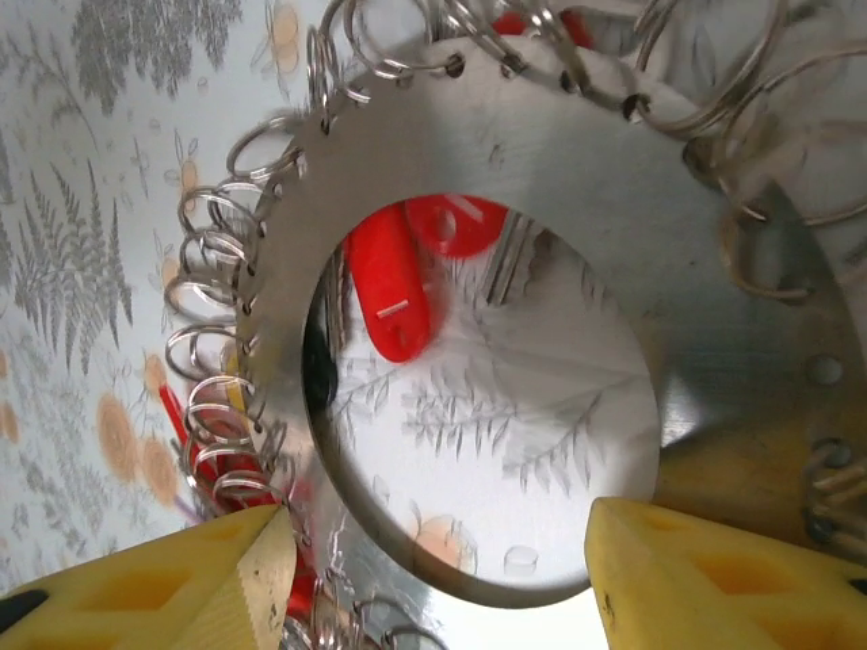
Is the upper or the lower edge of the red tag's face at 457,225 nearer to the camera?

Upper

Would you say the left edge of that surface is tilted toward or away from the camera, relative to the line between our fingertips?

Away

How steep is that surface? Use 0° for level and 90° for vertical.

19°

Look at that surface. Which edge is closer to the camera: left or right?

Right

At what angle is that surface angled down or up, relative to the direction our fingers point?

Down by 7°

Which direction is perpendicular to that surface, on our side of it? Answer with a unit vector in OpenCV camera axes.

(-0.56, 0.45, -0.70)

